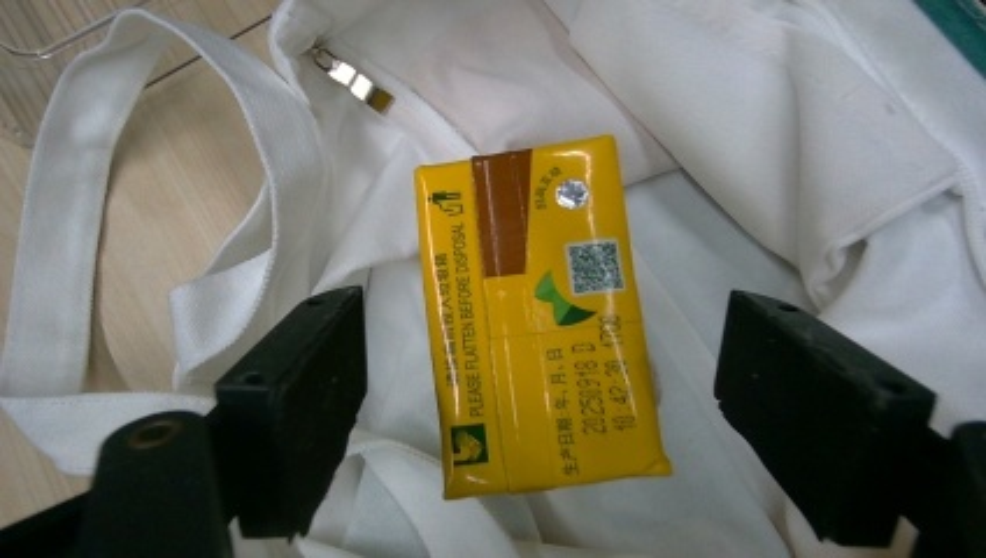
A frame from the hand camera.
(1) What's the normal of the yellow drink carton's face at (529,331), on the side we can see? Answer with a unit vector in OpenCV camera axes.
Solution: (-0.08, -0.16, -0.98)
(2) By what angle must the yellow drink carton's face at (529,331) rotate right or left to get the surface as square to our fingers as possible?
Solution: Turn it right by 6°.
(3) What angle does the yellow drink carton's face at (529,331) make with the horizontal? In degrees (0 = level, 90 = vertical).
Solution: 6°.
